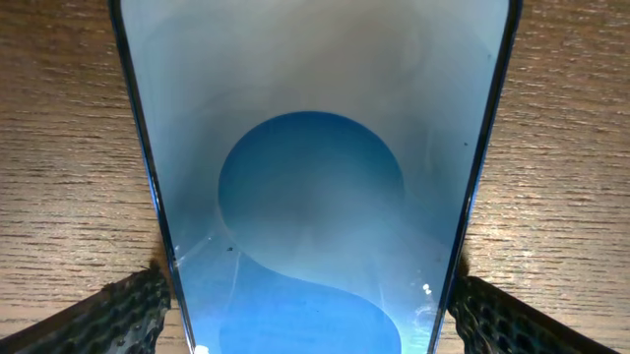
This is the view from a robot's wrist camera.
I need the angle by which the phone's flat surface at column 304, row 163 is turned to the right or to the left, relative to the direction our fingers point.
Right by 1 deg
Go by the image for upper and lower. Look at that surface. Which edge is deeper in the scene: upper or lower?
Lower
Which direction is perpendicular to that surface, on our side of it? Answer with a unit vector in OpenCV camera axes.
x=0.01, y=0.39, z=-0.92
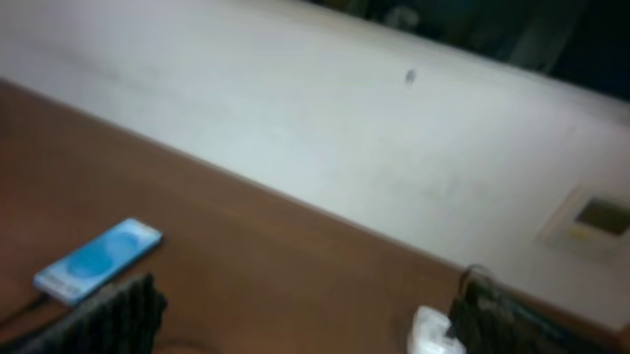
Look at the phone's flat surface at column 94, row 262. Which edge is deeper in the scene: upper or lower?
Upper
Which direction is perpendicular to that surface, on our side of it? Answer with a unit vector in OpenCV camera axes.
x=0.25, y=-0.85, z=-0.47
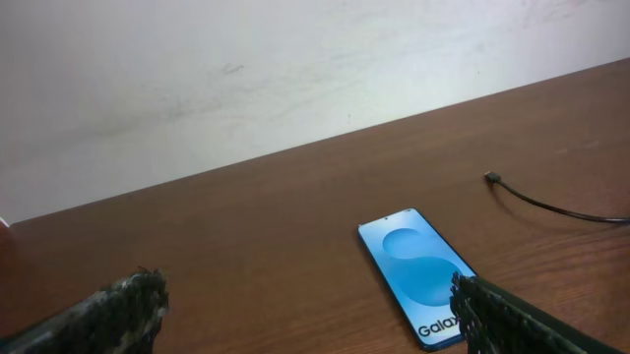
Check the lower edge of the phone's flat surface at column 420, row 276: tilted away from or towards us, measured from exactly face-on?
Towards
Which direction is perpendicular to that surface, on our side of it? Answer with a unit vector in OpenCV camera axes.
x=-0.24, y=-0.84, z=-0.49
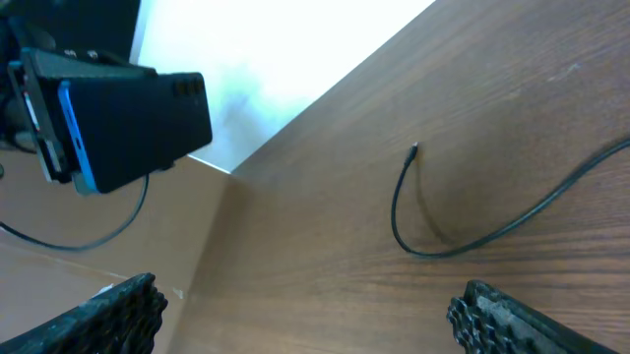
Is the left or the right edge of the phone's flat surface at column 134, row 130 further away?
Right
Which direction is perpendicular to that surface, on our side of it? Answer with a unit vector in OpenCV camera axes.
x=0.97, y=0.01, z=-0.26
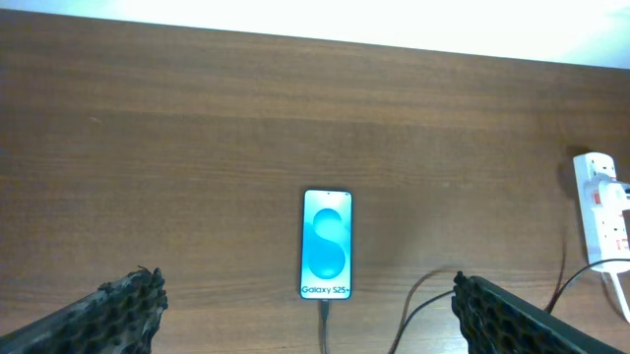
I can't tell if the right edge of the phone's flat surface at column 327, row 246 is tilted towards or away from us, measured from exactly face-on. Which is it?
Away
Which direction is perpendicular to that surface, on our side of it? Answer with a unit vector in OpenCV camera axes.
x=0.14, y=-0.20, z=-0.97
